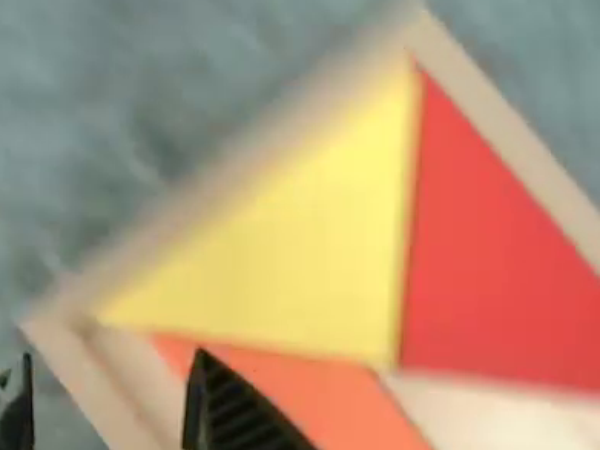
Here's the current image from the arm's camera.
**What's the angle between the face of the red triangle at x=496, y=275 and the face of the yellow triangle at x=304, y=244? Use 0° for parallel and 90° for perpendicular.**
1°.

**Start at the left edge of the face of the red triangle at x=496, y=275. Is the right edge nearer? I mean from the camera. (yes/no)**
No.

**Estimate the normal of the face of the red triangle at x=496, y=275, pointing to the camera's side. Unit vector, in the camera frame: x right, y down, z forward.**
[0.23, -0.12, -0.96]

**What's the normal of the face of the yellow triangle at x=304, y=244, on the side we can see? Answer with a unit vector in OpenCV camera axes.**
[0.25, -0.10, -0.96]

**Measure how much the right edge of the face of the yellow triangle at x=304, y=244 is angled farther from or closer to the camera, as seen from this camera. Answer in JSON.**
{"direction": "farther", "degrees": 15}

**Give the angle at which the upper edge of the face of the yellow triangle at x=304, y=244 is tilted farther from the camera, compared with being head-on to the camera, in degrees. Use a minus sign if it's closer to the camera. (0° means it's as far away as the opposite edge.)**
5

